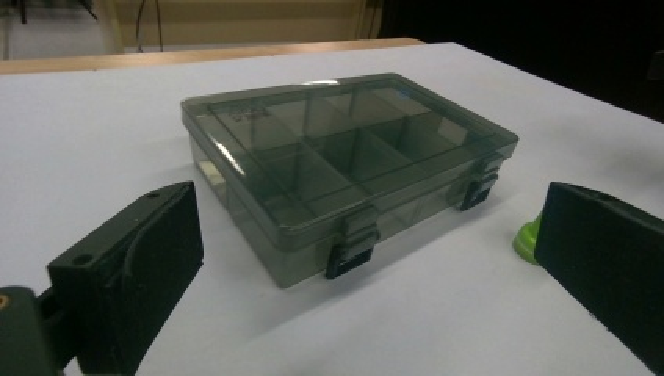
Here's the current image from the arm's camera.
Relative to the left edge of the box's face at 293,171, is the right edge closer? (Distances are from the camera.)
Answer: no
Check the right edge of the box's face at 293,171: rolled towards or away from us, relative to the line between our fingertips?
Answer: away
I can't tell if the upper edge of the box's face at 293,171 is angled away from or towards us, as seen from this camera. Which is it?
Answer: away
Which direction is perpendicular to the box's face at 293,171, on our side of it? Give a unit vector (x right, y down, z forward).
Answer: x=0.17, y=-0.80, z=-0.58
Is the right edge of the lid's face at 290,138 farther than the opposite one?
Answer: yes
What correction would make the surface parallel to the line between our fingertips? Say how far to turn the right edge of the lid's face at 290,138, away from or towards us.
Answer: turn it towards us by 9°
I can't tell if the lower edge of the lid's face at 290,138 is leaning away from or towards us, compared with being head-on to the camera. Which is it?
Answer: towards
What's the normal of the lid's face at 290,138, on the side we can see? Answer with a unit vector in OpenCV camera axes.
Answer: x=0.15, y=-0.80, z=-0.58
